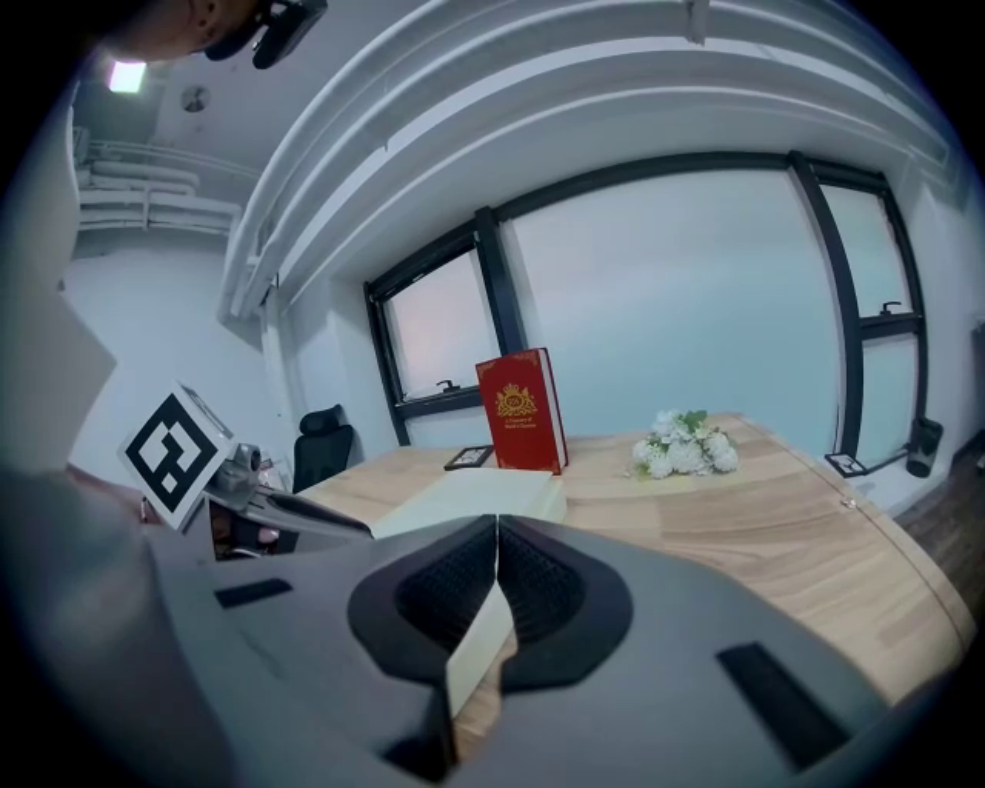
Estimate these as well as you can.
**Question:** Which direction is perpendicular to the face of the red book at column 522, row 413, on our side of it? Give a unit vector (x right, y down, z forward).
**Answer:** [-0.63, 0.19, -0.76]

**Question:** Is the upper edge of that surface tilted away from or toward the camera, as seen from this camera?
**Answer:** Toward.

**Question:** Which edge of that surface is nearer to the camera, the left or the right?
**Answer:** Right.

